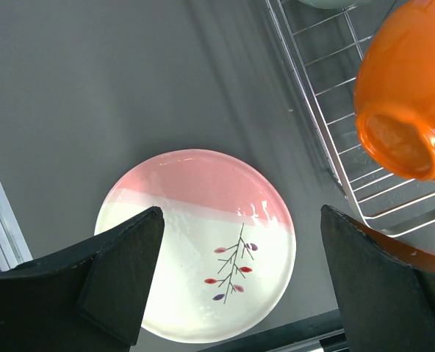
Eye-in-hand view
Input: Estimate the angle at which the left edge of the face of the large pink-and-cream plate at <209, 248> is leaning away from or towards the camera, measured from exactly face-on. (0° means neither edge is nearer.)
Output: Away by 6 deg
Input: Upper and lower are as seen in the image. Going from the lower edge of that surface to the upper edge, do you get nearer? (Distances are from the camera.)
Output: Yep
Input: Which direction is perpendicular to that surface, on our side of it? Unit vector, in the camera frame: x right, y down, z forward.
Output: x=-0.07, y=0.11, z=-0.99
